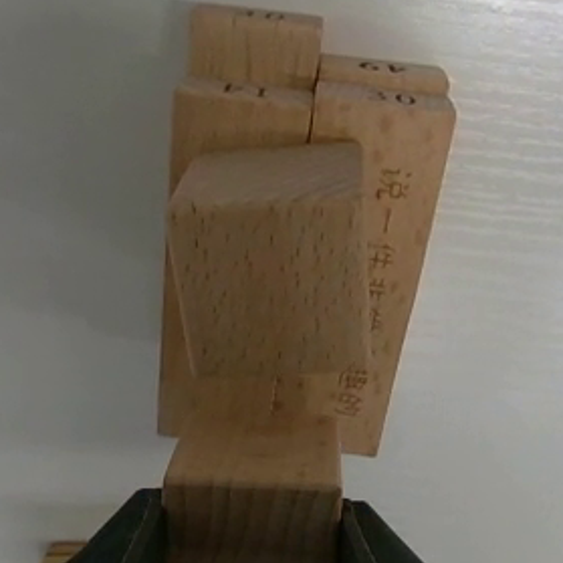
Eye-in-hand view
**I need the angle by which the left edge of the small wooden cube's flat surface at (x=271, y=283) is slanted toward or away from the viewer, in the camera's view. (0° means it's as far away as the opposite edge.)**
Away by 3°

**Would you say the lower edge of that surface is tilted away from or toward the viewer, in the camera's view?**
Away

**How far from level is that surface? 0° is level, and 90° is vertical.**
4°

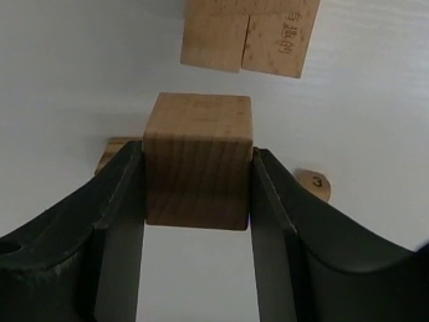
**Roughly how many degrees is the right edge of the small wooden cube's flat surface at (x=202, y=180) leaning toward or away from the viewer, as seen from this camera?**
Toward by 8°

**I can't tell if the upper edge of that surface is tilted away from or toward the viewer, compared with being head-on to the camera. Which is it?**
Toward

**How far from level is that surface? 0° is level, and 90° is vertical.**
10°

